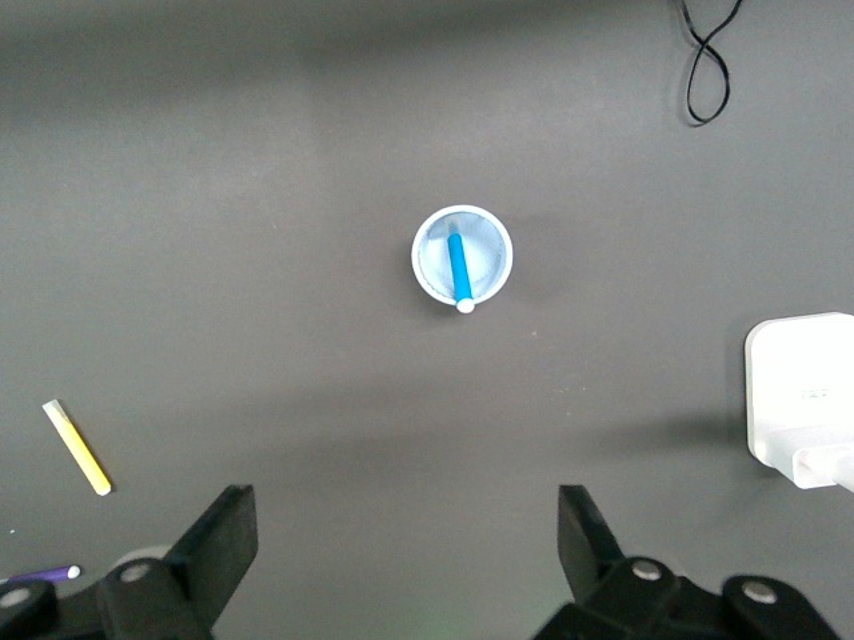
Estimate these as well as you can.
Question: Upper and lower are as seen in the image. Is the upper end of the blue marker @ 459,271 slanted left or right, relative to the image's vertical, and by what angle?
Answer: 9 degrees left

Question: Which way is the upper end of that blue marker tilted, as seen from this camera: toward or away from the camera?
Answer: away

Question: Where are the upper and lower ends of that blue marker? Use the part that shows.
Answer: 453,229 and 466,313

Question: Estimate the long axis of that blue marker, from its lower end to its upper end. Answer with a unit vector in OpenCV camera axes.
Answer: (-0.07, -0.74, 0.67)

